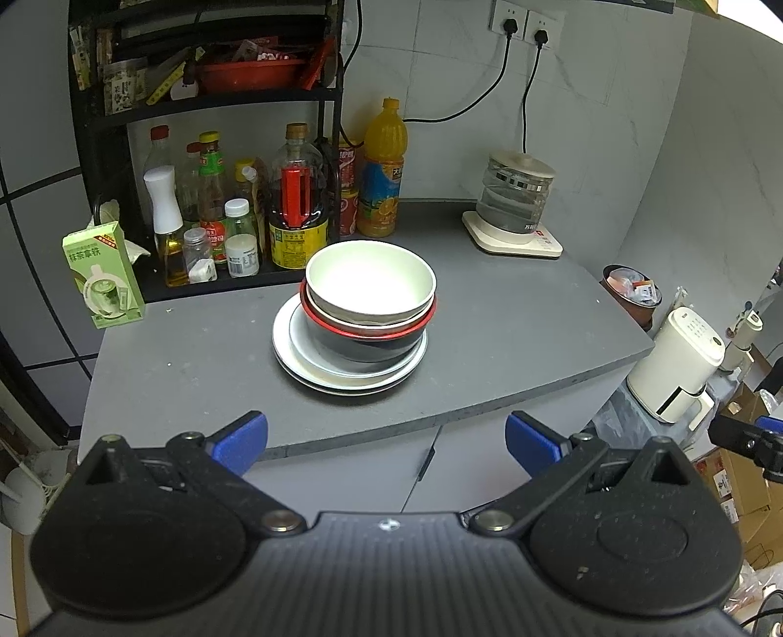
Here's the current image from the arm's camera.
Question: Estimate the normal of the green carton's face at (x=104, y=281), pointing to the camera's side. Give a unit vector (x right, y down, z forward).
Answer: x=0.38, y=0.65, z=-0.66

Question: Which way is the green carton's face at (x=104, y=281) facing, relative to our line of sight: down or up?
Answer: down

